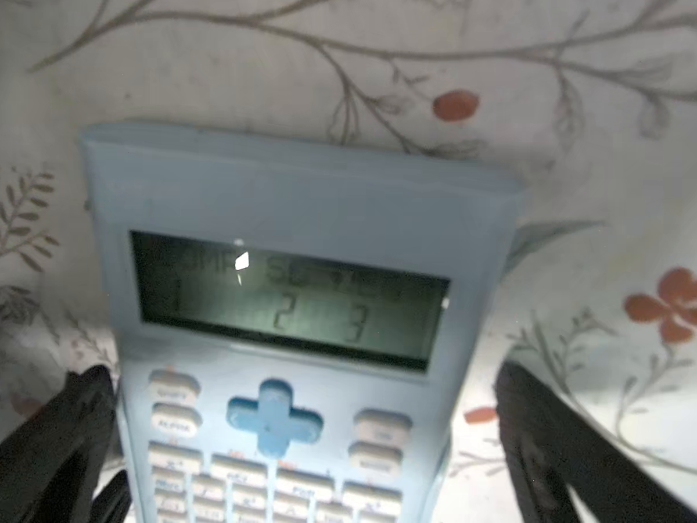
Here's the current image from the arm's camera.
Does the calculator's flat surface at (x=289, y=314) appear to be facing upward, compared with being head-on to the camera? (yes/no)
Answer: no
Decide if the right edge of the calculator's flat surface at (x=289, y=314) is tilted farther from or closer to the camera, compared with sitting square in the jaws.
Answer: closer
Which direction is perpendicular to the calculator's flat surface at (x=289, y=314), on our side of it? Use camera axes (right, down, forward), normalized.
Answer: [-0.04, 0.56, -0.83]
